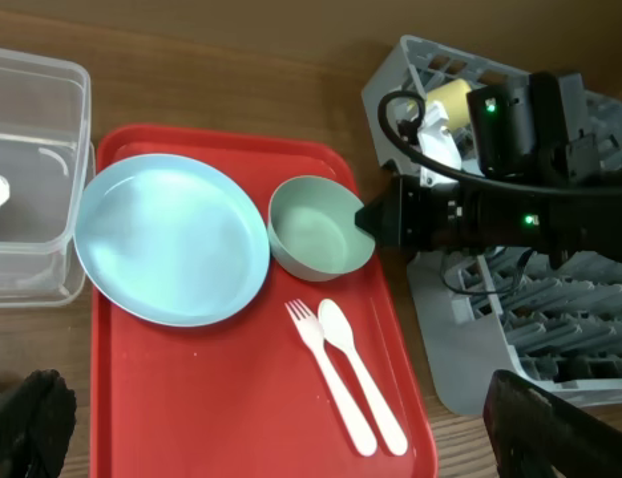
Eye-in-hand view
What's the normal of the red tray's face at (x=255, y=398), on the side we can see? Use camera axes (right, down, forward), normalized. (0.39, -0.49, -0.78)
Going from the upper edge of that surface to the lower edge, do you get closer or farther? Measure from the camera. closer
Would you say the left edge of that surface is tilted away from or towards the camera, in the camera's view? towards
